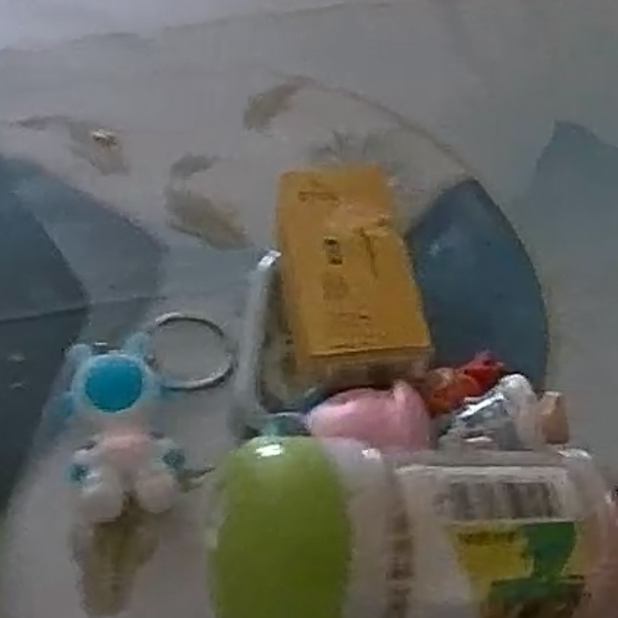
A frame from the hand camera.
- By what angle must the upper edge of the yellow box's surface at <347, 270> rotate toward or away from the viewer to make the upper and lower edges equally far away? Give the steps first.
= Normal (right, down, forward): x=0.02, y=-0.67, z=-0.75
Result: turn it toward the viewer by 44 deg
